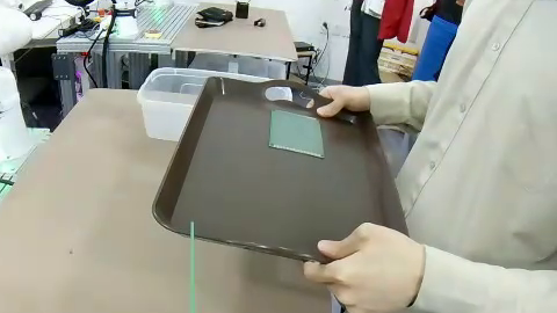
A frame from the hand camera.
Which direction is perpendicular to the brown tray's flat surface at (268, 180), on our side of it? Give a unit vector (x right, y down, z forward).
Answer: [0.23, -0.80, -0.55]
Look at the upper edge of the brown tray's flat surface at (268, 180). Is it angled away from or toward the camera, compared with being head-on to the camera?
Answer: Away.
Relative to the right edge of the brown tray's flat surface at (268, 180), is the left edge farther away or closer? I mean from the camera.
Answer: Closer.
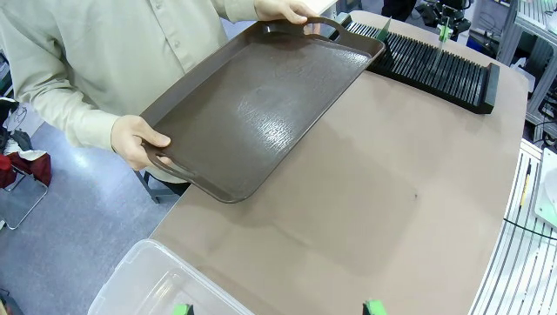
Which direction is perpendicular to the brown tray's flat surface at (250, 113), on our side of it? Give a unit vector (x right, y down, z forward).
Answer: [-0.19, -0.58, -0.79]
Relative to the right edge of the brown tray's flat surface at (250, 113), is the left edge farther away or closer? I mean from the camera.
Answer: Farther away.
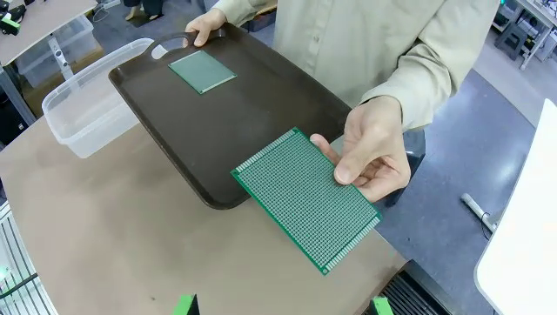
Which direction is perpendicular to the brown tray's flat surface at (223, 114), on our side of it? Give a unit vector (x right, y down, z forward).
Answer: [0.14, -0.59, -0.79]
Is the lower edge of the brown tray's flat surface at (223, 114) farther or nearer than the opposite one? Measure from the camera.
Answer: Nearer.
